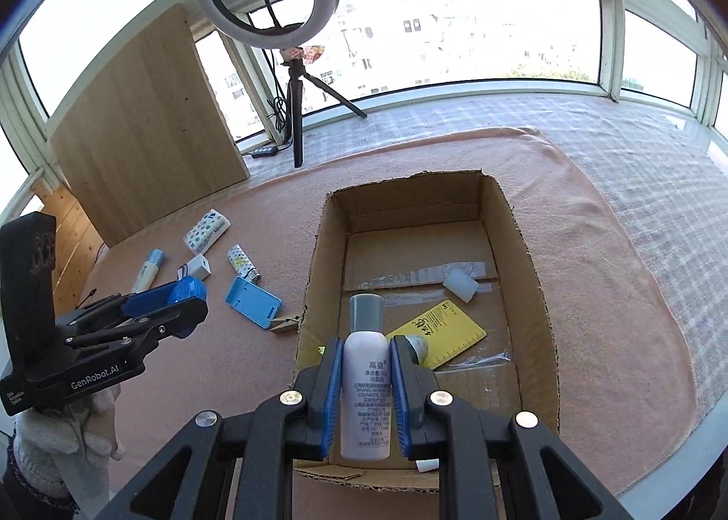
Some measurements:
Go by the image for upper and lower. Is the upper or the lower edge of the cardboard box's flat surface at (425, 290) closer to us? lower
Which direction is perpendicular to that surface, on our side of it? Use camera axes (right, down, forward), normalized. x=-0.25, y=-0.59, z=-0.77
